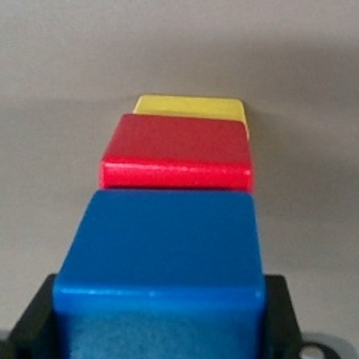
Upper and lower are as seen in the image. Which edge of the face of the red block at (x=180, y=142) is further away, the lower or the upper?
upper
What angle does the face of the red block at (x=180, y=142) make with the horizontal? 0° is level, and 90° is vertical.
88°
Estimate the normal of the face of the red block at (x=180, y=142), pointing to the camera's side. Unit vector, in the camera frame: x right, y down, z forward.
(0.07, -0.92, -0.38)
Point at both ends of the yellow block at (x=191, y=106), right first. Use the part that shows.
(x=248, y=109) and (x=133, y=103)
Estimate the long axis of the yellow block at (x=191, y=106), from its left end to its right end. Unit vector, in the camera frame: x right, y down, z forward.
(1.00, 0.05, 0.00)
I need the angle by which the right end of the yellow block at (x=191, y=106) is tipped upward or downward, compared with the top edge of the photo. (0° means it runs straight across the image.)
3° down
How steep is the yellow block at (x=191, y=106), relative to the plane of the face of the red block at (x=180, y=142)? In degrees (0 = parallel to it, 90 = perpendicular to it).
1°
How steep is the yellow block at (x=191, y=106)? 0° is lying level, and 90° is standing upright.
1°
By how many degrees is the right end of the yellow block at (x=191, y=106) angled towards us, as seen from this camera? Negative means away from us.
-1
